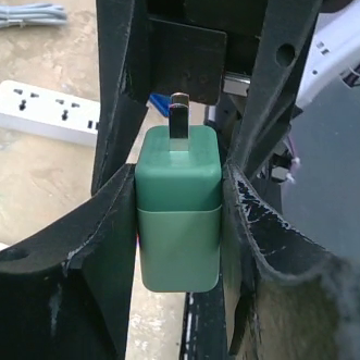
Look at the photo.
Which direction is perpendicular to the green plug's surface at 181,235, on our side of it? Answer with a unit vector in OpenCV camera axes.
x=0.00, y=0.46, z=-0.89

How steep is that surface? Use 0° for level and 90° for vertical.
60°

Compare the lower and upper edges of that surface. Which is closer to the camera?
upper

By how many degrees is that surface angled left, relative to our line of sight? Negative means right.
0

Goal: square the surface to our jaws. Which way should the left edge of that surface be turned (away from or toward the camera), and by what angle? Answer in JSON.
{"turn": "away", "degrees": 2}

